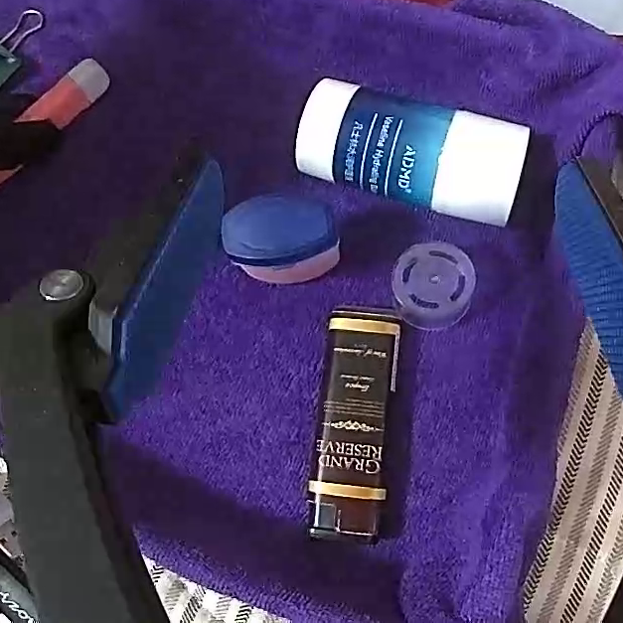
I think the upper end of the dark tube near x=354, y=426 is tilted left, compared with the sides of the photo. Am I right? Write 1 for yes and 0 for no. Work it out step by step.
Ends: upper x=370, y=310; lower x=337, y=540
Result: 0

